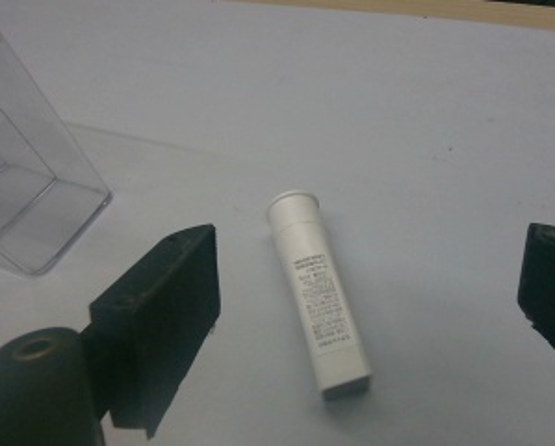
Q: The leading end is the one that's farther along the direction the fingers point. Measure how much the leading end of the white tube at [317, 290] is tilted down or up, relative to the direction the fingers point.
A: Up by 35 degrees.
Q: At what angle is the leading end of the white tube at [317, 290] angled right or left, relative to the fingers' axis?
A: Left by 21 degrees.
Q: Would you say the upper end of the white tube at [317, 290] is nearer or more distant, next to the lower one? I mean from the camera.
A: More distant.
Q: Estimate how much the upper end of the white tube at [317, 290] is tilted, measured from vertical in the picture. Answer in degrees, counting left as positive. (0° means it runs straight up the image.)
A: 18
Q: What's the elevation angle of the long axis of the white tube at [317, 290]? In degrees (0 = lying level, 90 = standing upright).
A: 2 degrees.
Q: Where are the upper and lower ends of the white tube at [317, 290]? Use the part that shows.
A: [285, 192] and [351, 394]
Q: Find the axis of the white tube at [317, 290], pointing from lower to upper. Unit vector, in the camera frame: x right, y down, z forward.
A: (-0.22, -0.76, 0.61)
